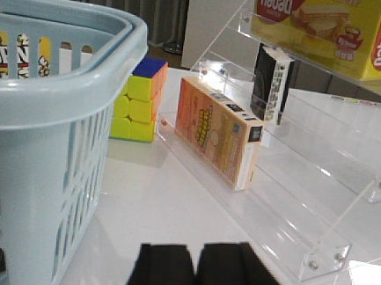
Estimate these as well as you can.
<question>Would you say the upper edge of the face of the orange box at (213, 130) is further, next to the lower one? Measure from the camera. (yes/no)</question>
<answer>no</answer>
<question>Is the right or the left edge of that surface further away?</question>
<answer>left</answer>
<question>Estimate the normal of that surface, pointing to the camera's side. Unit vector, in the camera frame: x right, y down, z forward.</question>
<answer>[-0.87, 0.11, -0.49]</answer>
